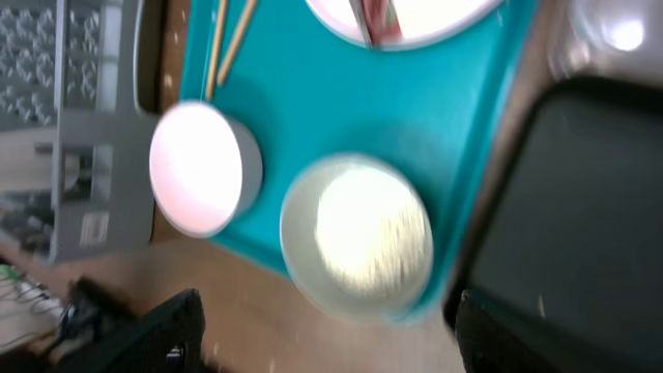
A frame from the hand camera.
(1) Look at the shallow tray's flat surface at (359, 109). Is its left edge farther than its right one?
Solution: Yes.
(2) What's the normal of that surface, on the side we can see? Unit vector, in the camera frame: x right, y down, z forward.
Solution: x=-0.43, y=0.10, z=-0.90
